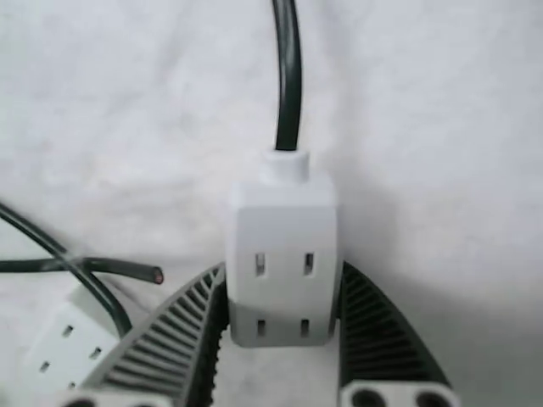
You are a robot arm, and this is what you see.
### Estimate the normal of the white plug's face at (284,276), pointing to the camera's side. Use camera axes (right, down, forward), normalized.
(0.03, 0.38, -0.92)

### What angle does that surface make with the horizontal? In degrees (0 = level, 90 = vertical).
12 degrees

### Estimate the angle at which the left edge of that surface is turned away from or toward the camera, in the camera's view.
4 degrees toward the camera

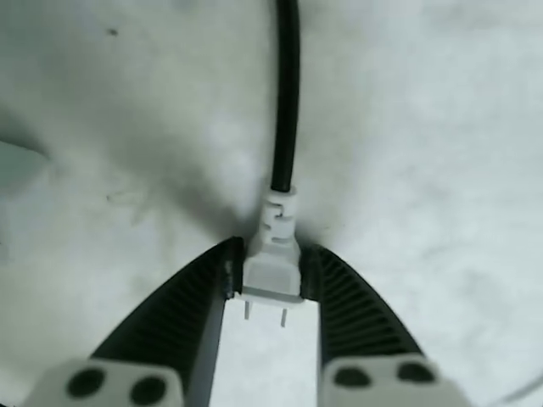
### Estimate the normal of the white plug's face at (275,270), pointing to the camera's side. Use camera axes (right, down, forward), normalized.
(-0.15, 0.29, -0.95)

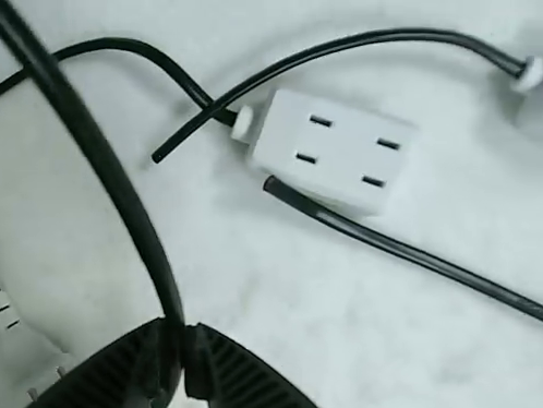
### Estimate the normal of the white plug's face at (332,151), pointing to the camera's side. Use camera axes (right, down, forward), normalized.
(0.02, 0.03, -1.00)

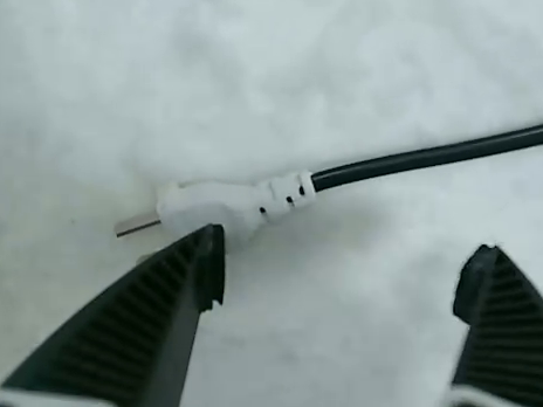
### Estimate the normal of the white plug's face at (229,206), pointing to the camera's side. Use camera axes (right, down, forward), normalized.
(-0.02, 0.54, -0.84)

